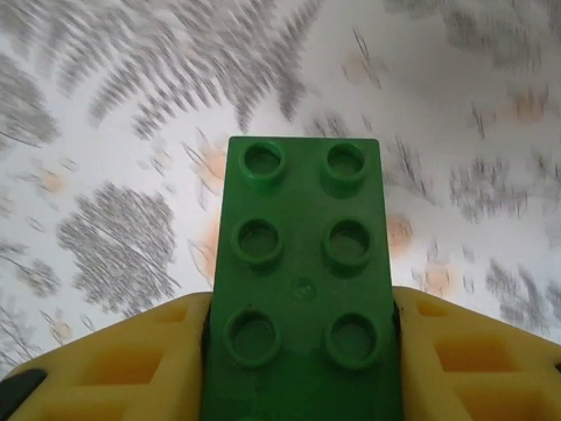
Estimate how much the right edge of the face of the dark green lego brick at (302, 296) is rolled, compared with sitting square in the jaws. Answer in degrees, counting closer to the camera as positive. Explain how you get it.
Normal (right, down, forward): x=-0.05, y=-0.31, z=-0.95
Line between the fingertips: x=1.00, y=-0.02, z=-0.03
Result: 1
